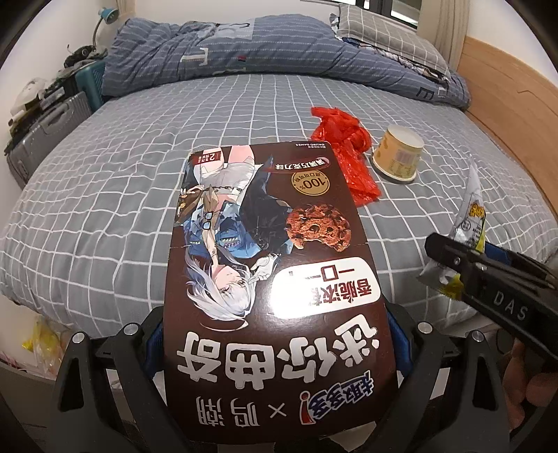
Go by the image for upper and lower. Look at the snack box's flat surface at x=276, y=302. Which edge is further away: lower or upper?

upper

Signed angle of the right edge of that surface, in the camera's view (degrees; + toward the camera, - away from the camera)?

0

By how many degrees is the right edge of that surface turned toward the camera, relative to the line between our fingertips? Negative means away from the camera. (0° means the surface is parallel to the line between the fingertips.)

1

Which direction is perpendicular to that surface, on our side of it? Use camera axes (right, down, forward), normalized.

(0.00, -0.52, -0.85)

